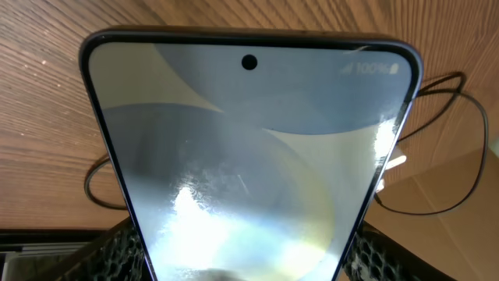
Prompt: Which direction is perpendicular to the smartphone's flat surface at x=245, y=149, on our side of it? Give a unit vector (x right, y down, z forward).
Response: (-0.04, 0.51, -0.86)

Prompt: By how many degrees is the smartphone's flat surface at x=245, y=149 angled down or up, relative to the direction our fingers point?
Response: 5° down.

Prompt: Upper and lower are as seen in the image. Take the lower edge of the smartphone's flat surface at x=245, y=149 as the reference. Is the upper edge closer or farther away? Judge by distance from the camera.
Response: Closer.

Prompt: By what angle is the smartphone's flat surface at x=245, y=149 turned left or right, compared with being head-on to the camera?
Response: 3° left.

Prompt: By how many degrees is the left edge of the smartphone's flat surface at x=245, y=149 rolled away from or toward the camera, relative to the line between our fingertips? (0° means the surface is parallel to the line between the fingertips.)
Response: 2° away.

